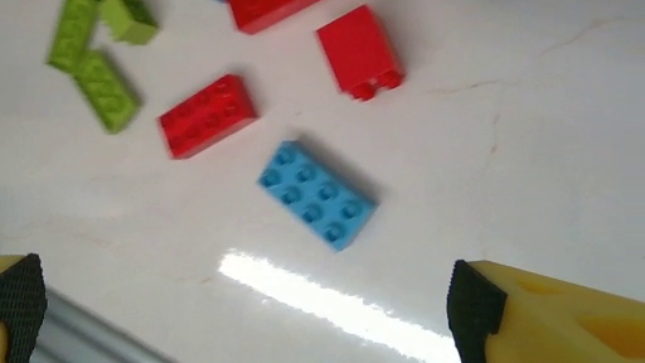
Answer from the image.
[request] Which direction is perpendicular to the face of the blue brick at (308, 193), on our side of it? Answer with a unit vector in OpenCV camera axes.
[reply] (-0.33, 0.04, -0.94)
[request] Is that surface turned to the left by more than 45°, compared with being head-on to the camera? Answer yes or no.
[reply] no
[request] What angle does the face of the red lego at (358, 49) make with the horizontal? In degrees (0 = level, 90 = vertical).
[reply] 0°
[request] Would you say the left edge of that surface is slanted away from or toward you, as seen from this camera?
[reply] away from me
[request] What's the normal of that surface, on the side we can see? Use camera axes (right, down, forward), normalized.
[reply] (-0.34, 0.08, -0.94)
